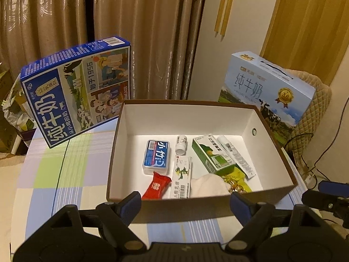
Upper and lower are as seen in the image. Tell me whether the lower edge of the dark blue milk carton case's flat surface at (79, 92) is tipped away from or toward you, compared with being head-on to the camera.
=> Away
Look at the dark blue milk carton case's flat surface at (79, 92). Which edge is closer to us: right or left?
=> Left
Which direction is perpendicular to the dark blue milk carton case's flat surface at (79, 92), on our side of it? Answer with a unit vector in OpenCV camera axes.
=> x=0.61, y=0.60, z=-0.52
